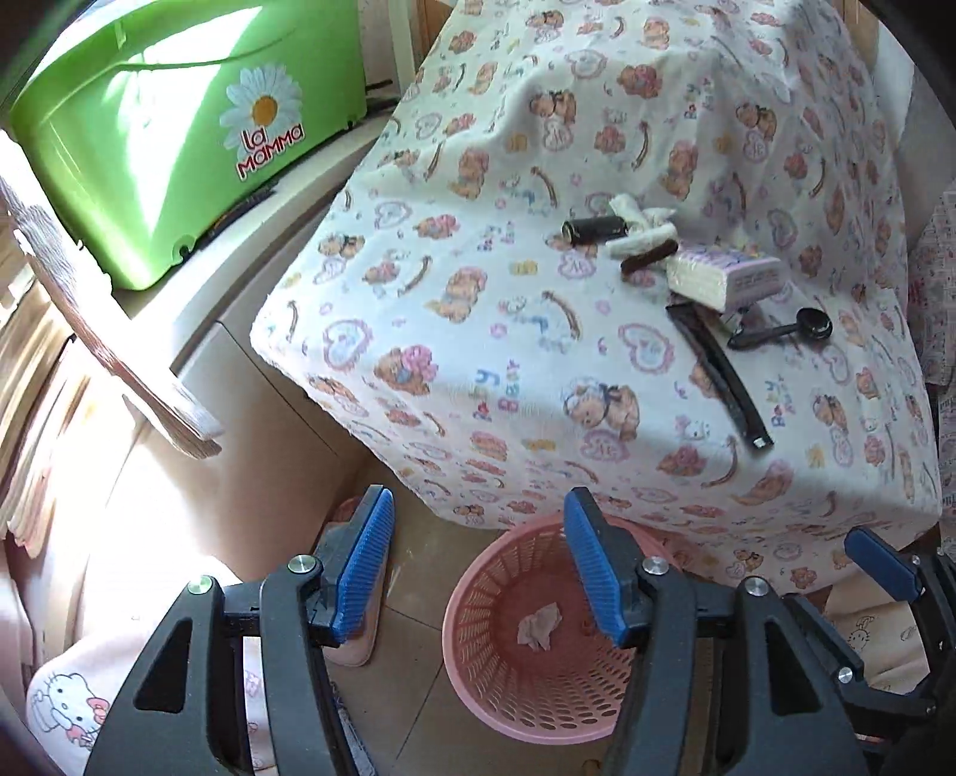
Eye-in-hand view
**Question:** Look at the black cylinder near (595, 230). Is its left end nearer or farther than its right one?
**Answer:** nearer

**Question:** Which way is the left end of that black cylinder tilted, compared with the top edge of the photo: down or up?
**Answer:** down

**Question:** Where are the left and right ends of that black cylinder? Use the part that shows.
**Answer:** (562, 235) and (627, 226)

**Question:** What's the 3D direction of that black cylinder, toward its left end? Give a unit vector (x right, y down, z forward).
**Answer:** (-0.95, 0.30, -0.13)

